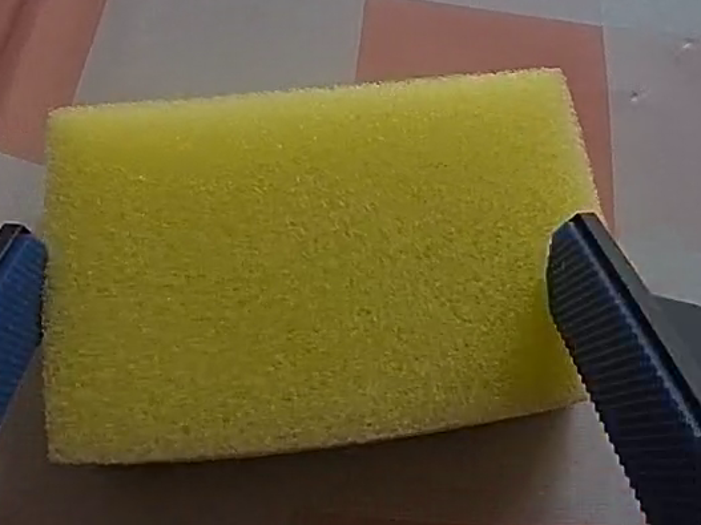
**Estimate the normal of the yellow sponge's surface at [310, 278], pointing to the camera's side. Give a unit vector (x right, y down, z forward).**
(0.10, -0.21, -0.97)

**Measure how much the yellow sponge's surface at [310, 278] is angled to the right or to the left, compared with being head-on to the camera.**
right by 3 degrees

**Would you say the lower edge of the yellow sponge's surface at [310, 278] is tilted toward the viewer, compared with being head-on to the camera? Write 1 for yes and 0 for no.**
1

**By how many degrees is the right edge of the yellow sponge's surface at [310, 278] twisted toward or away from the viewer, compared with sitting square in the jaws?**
away by 2 degrees

